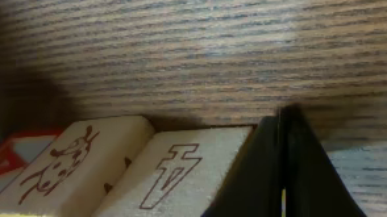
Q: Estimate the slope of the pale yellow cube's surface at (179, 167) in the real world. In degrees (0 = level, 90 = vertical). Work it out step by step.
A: Normal (right, down, forward): (-0.39, -0.82, -0.42)
Up: (-0.46, 0.64, -0.61)
Result: 85°
